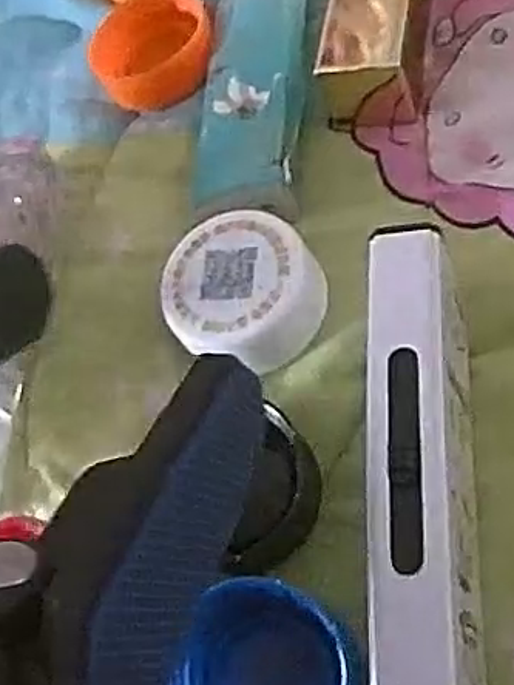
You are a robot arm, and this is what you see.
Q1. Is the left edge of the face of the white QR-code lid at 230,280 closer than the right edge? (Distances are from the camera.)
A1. nope

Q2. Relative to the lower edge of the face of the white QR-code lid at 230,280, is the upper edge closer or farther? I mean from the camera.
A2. farther

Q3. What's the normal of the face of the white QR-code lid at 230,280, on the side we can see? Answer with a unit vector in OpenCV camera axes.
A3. [-0.36, -0.44, -0.82]

